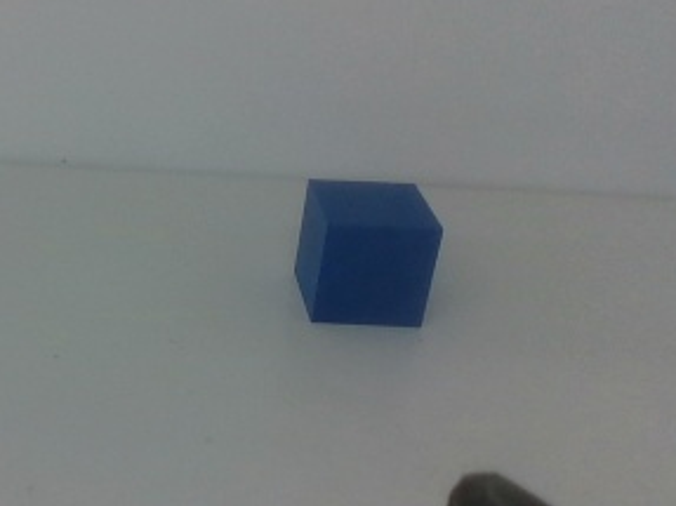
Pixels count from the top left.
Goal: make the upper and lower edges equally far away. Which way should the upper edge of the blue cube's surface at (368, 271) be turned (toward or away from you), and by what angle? Turn it 33° away from me
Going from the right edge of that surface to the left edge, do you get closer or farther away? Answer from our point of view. Closer
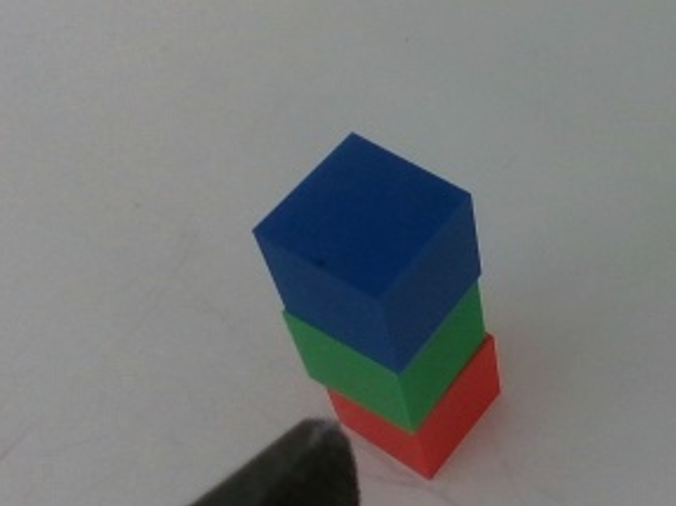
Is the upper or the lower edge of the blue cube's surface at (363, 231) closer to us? Lower
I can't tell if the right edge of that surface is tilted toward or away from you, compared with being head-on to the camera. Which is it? Toward
